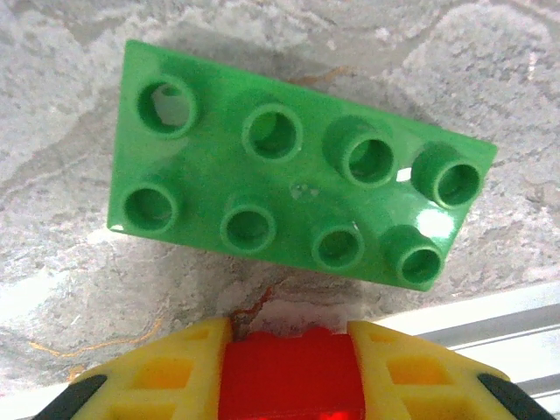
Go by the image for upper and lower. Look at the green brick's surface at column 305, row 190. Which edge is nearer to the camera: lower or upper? Upper.
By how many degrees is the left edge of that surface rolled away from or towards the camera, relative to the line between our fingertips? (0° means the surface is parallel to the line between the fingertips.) Towards by 6°.
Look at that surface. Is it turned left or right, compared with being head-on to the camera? Right.
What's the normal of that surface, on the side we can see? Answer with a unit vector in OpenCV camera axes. [0.08, 0.33, -0.94]
